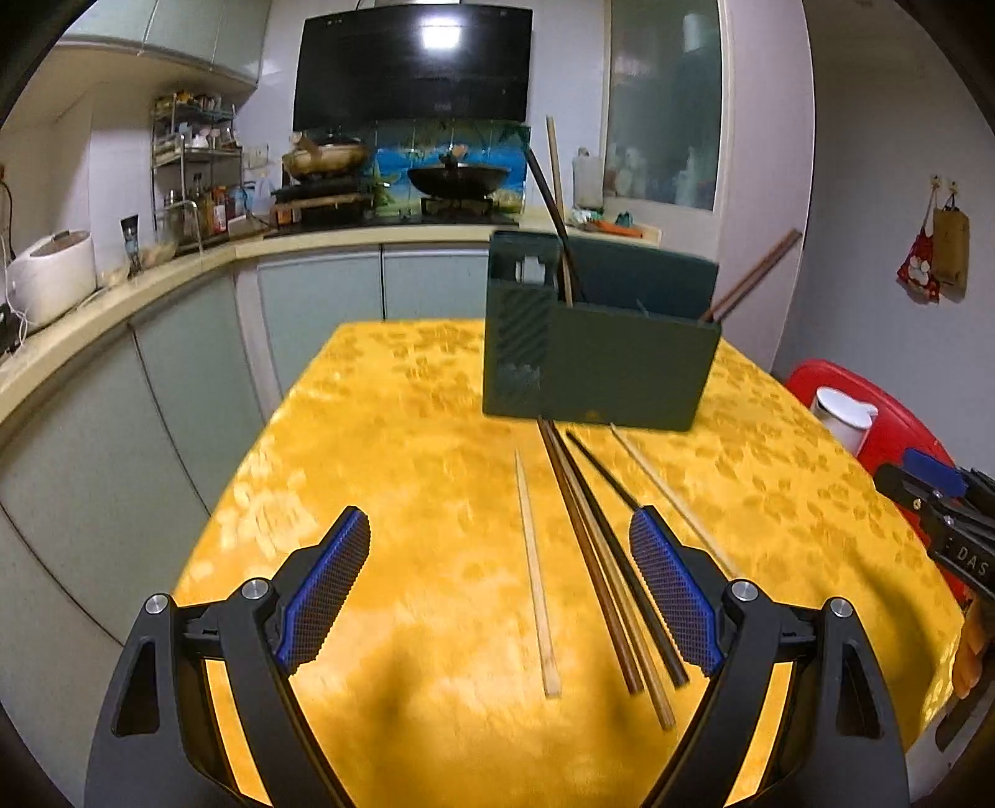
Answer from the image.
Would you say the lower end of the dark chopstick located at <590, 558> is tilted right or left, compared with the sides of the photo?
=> Right.
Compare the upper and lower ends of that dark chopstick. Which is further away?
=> Upper.
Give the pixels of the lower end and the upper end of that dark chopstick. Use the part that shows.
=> <636, 693> and <539, 420>
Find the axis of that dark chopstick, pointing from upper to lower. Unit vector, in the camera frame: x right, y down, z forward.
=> [0.13, 0.52, -0.85]
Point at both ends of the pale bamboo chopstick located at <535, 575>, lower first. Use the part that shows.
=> <552, 698> and <517, 450>
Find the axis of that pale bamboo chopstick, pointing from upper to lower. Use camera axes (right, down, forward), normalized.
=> [0.05, 0.52, -0.85]
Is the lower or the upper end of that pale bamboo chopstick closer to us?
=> Lower.
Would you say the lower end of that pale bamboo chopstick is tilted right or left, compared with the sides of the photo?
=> Right.
